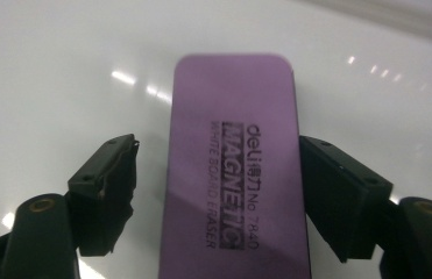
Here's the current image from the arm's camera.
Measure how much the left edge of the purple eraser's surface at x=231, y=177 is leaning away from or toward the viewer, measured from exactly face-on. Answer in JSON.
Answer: {"direction": "toward", "degrees": 5}
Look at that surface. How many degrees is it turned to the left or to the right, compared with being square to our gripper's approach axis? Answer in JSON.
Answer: {"direction": "left", "degrees": 6}
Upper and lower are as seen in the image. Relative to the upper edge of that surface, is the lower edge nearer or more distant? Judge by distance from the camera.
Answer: nearer
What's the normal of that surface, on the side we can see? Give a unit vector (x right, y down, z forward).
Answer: [0.02, -0.30, -0.95]
